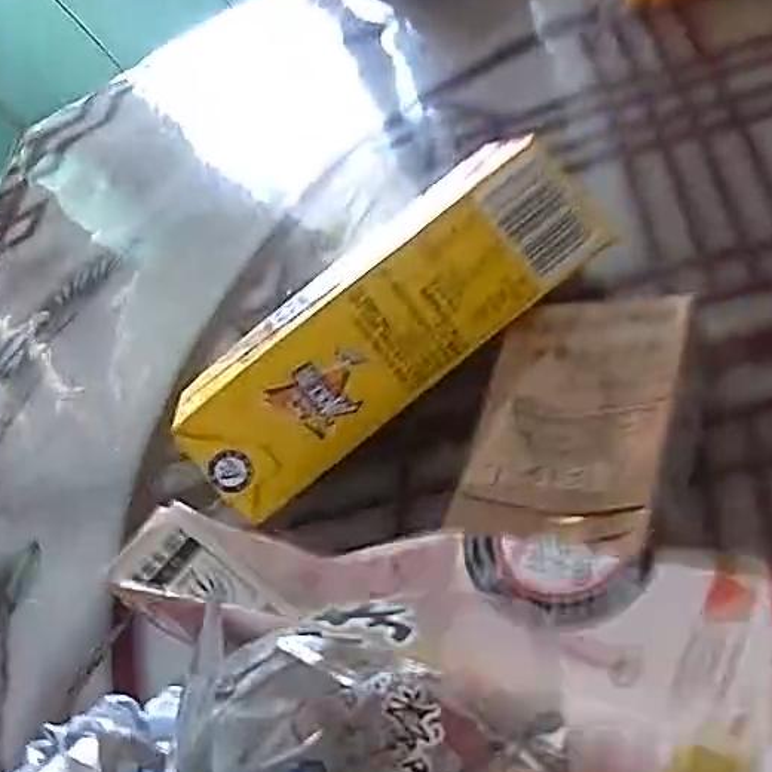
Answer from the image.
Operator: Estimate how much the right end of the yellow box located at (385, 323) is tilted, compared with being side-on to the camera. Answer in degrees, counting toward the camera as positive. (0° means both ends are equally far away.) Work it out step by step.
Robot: Ends: right (566, 174); left (204, 477)
Axis, left to right (right, down, forward): [0.77, -0.64, 0.02]
Result: -4
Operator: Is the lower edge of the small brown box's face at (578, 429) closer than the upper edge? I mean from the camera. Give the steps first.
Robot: Normal (right, down, forward): [-0.49, -0.59, -0.65]
Result: Yes
